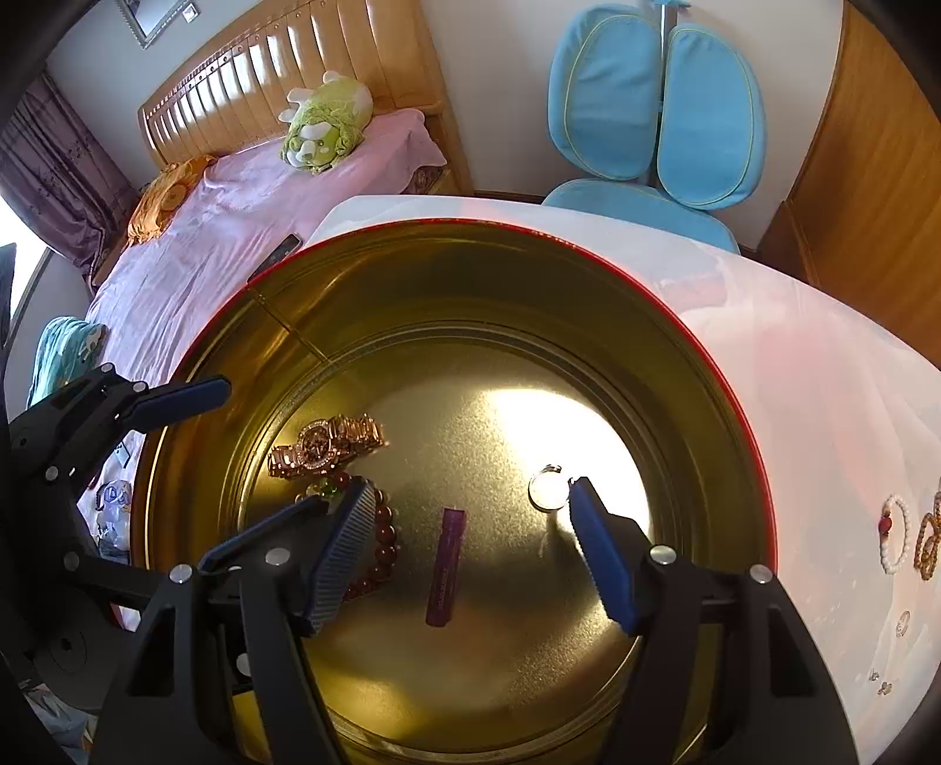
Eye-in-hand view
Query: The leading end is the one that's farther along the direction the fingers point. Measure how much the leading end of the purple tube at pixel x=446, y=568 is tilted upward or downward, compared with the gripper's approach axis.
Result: Upward by 54 degrees
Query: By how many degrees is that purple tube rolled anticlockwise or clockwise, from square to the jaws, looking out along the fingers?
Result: Clockwise by 11 degrees
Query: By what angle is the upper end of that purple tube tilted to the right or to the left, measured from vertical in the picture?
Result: To the right by 9 degrees
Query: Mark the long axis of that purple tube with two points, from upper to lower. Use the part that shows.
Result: x=456, y=508 and x=436, y=627
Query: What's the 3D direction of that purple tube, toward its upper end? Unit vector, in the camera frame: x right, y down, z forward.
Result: [0.16, -0.91, 0.37]
